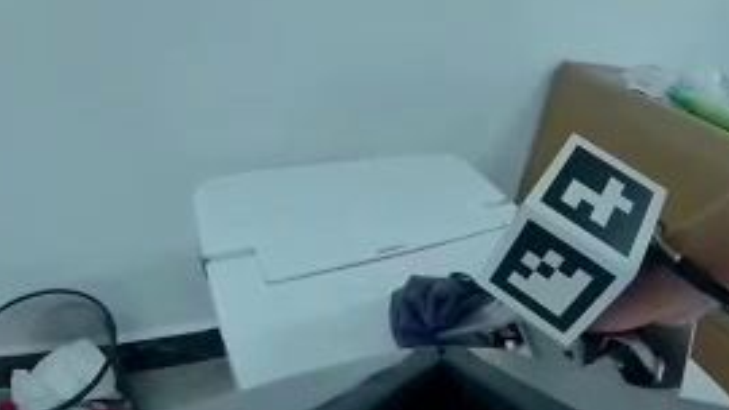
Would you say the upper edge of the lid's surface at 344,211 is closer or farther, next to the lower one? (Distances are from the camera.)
farther

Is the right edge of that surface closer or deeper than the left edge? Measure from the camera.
deeper

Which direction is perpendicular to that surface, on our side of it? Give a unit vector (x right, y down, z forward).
(0.14, -0.80, -0.58)

